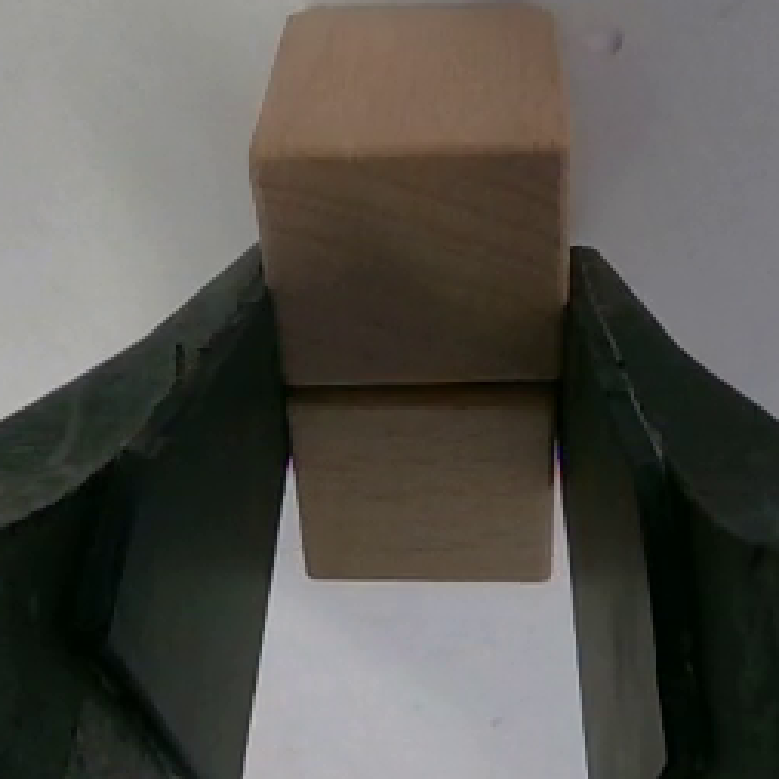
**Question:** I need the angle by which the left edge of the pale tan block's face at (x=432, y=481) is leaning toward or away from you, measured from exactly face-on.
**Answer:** 3° away.

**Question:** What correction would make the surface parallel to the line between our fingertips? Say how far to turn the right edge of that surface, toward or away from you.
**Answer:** 0°.

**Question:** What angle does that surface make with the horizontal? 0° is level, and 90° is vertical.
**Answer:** 2°.

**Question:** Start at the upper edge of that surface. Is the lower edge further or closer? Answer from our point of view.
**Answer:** Further.

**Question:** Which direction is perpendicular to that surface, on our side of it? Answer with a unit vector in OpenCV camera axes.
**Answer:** x=-0.07, y=0.71, z=-0.70

